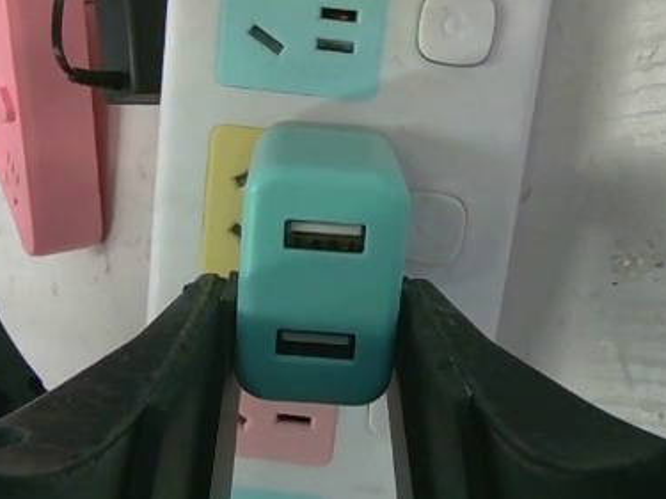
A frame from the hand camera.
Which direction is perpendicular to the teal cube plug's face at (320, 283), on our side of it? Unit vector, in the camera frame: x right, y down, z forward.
x=-0.01, y=0.25, z=-0.97

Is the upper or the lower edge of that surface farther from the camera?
the lower edge

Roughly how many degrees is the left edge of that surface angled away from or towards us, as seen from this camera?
2° away from us

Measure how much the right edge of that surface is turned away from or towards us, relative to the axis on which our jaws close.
1° towards us

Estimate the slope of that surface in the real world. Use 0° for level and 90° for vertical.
46°

